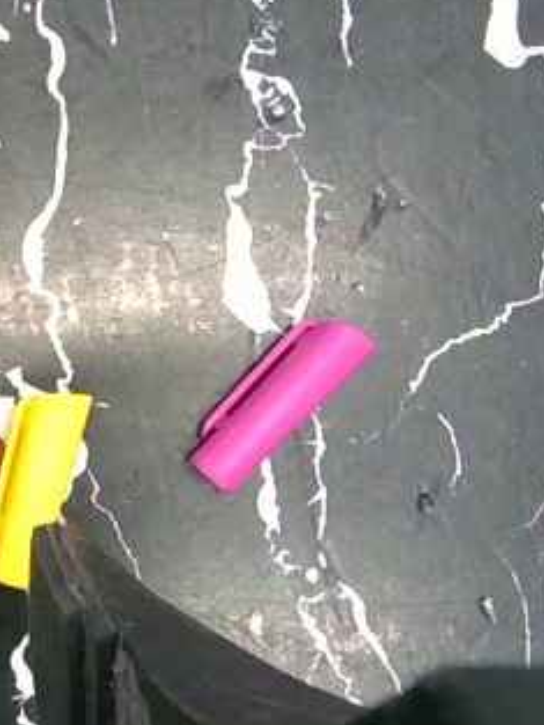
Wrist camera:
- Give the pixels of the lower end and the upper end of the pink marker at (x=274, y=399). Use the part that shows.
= (x=204, y=474) and (x=347, y=320)
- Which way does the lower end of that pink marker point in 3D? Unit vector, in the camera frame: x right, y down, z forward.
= (-0.66, 0.74, -0.16)
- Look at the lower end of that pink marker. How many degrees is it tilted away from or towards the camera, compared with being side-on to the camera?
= towards by 8°
